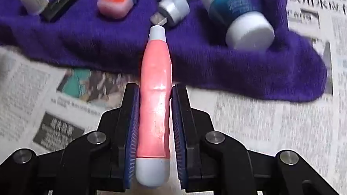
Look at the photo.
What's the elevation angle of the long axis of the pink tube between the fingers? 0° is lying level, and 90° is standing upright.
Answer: 4°.
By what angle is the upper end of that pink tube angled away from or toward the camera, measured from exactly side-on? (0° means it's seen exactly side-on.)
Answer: Away from the camera by 26°.
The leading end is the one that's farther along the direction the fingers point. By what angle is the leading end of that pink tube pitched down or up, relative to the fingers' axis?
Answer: Up by 34°.
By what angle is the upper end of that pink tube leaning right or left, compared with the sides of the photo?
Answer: Right by 3°.
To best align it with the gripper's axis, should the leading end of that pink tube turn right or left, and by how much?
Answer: Turn it left by 3°.
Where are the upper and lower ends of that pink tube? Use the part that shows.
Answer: (x=158, y=25) and (x=151, y=187)
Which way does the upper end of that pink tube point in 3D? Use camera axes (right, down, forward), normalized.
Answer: [0.00, -0.91, 0.42]
